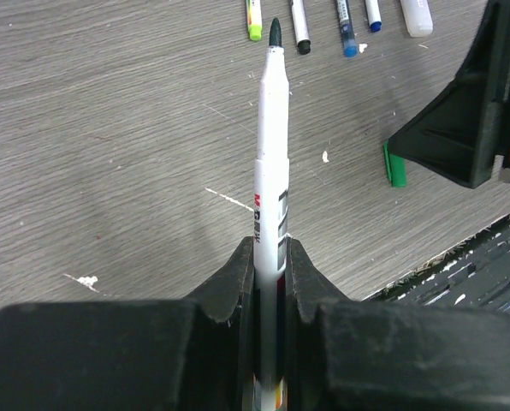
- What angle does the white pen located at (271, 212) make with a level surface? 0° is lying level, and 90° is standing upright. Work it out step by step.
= Ends: lower (266, 410); upper (275, 18)
Axis, upper to lower (right, down, forward): x=-0.01, y=0.97, z=0.24
Up: x=0.22, y=-0.11, z=-0.97
Result: 20°
